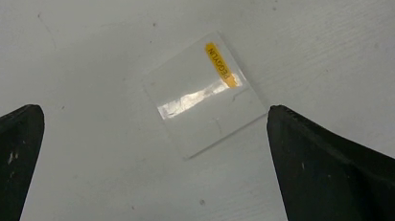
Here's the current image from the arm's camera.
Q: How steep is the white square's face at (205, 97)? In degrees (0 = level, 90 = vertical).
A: 1 degree.
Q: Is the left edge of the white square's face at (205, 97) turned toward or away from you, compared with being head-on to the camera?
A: Away.
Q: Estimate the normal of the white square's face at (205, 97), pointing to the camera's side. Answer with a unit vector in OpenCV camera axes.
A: x=-0.27, y=0.00, z=-0.96
